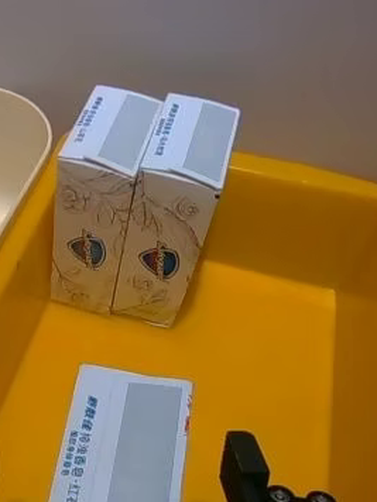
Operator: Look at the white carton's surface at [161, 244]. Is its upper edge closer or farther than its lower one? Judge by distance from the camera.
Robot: Closer.
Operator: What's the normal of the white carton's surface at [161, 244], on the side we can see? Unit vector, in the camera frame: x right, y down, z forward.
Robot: (-0.17, 0.67, -0.73)
